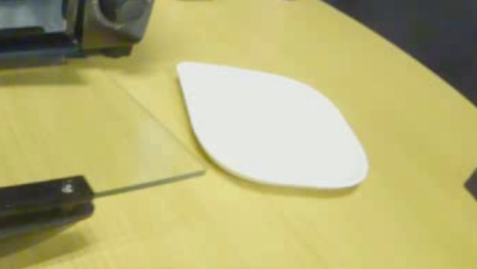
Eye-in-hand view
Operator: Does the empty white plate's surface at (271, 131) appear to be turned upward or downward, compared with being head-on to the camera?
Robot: Upward
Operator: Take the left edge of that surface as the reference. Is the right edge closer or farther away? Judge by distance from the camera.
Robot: Farther away
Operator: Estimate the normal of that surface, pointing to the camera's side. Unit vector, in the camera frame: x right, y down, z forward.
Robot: x=0.31, y=-0.73, z=-0.61
